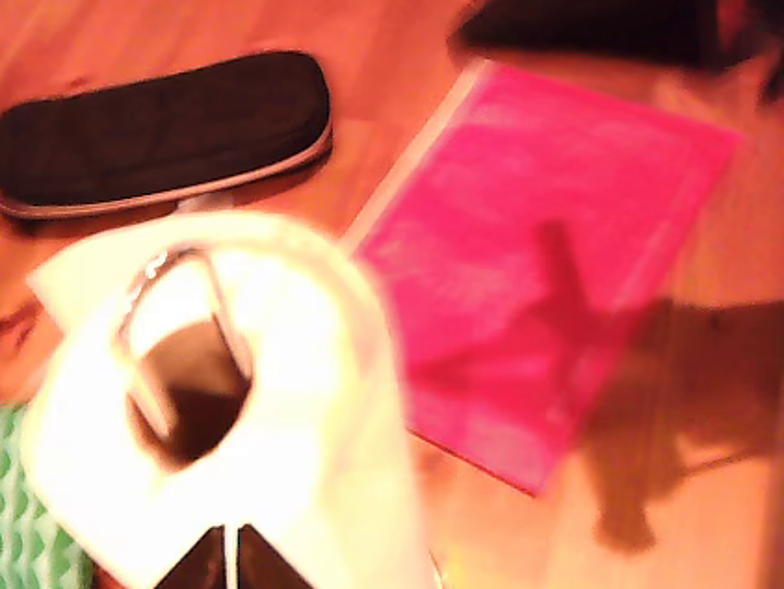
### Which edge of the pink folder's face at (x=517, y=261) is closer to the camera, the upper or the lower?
Lower

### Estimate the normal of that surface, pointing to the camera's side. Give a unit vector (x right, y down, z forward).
[-0.03, -0.56, -0.83]

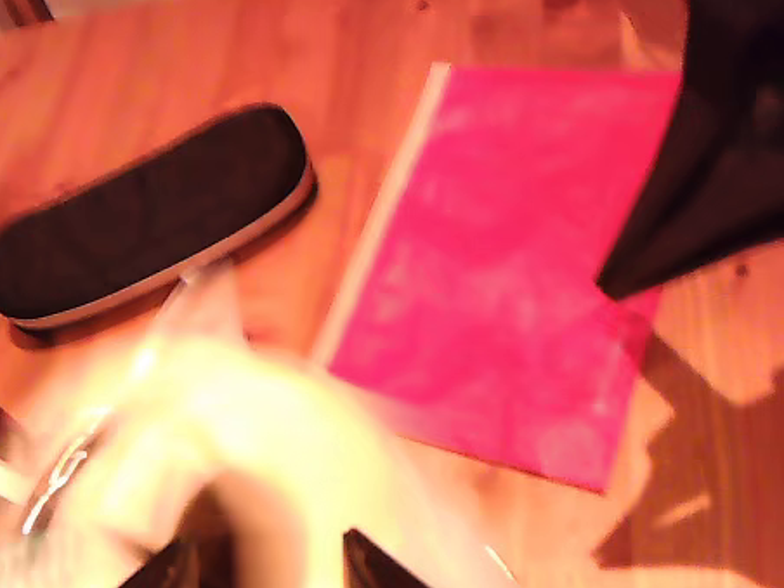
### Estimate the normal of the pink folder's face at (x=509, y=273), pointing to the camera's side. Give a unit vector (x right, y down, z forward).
[-0.20, -0.54, -0.82]

